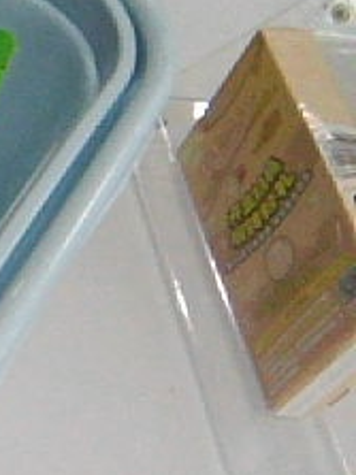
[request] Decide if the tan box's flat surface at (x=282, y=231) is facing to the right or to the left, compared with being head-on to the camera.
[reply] Left
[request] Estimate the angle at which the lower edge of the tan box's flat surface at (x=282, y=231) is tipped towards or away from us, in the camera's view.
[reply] Towards by 8°
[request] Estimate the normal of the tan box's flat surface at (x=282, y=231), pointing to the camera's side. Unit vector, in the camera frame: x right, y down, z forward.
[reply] [-0.87, -0.07, -0.49]
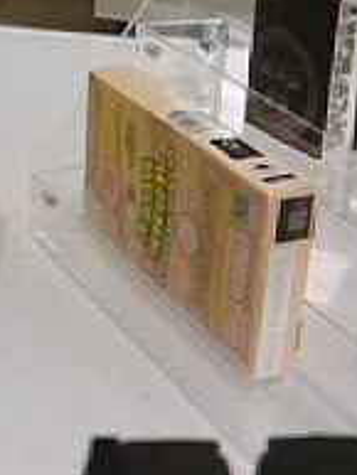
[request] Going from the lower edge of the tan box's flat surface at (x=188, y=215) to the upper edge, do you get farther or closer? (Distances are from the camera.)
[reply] Closer
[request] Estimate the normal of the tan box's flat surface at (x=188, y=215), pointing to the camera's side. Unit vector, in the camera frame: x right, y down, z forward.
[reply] [-0.86, 0.16, -0.48]
